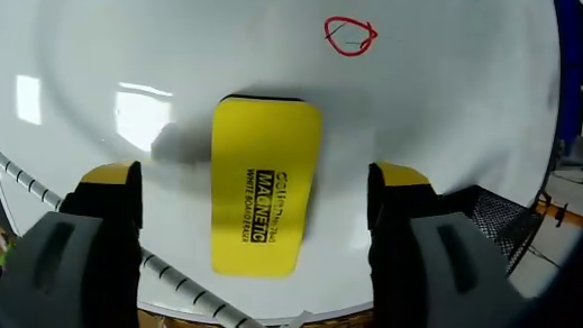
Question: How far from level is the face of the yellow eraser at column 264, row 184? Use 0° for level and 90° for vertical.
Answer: 1°

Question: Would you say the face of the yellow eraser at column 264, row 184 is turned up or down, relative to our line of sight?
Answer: down

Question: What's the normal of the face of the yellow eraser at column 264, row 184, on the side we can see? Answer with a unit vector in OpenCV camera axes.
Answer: (0.16, 0.35, -0.92)

